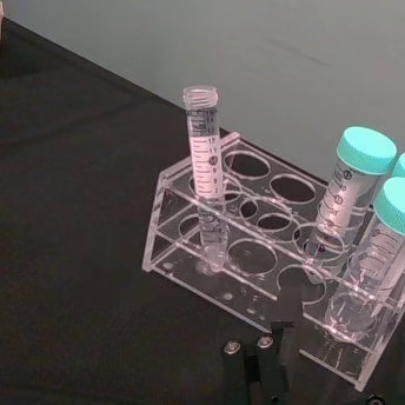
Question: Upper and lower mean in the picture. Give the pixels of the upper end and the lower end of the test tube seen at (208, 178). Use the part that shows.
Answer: (200, 86) and (216, 271)

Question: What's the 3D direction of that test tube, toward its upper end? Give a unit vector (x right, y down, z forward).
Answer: x=-0.10, y=-0.90, z=-0.43

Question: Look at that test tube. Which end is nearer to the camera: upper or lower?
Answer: The upper end

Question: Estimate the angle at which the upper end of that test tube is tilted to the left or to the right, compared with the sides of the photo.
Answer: To the left by 5°

